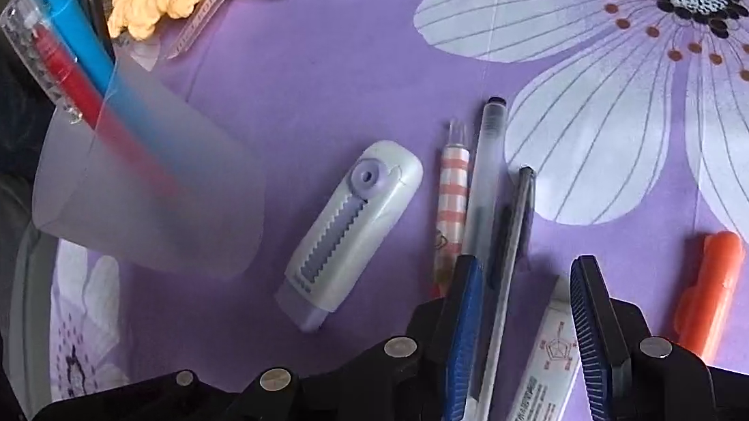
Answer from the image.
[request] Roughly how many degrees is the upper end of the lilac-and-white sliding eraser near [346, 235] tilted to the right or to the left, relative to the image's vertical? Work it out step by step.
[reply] Ends: upper [404, 147]; lower [292, 324]
Result: Right by 32 degrees
